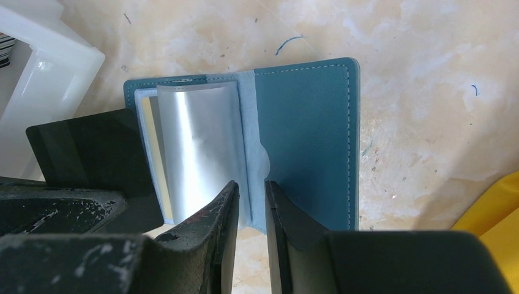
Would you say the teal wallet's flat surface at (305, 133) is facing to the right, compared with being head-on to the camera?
No.
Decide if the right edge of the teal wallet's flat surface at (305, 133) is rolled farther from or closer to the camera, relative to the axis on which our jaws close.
Closer to the camera.
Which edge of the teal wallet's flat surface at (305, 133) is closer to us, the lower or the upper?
The upper edge.
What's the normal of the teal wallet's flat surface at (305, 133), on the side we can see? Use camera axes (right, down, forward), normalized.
[-0.73, 0.22, -0.64]
